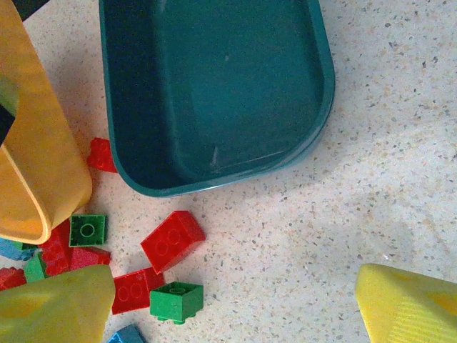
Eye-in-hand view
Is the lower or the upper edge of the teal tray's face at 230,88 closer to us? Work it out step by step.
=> Normal (right, down, forward): [-0.43, -0.11, -0.90]
Result: lower
